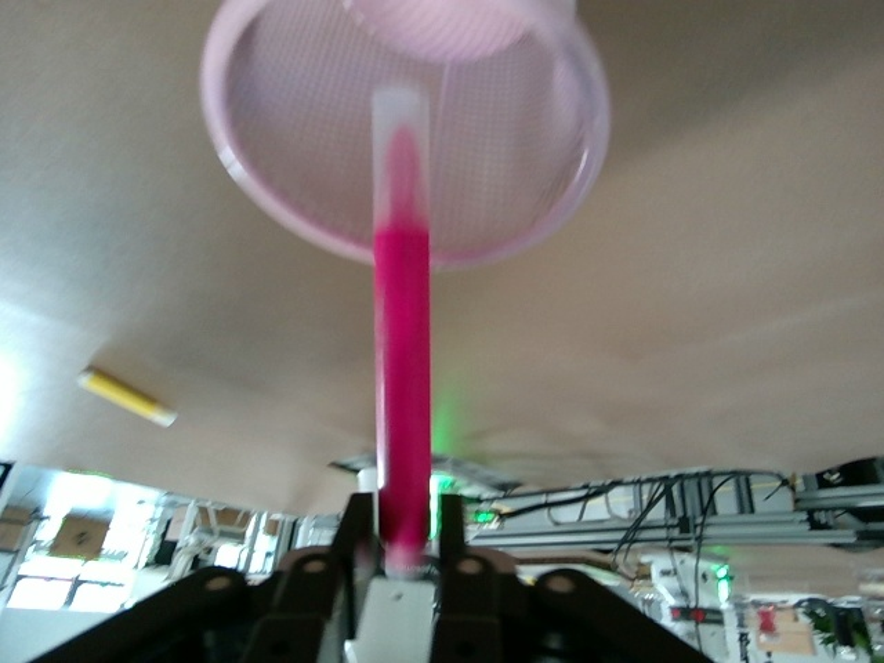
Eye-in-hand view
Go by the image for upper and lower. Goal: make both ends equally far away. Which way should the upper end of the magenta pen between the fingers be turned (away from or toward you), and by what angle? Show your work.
Ends: upper (399, 84); lower (403, 572)
Axis, lower to upper (right, down, forward): [0.00, -1.00, -0.04]
Result: Turn it 3° away from me.
